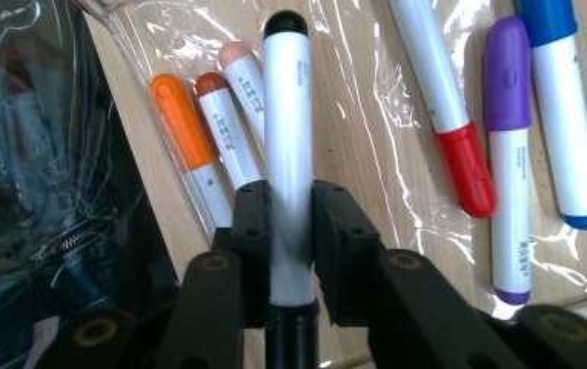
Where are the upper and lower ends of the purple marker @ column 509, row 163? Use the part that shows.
column 505, row 18 and column 513, row 304
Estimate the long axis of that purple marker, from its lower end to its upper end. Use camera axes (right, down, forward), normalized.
x=-0.16, y=-0.96, z=-0.23
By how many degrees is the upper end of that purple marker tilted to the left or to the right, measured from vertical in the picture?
Left by 1°
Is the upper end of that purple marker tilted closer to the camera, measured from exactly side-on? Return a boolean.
True
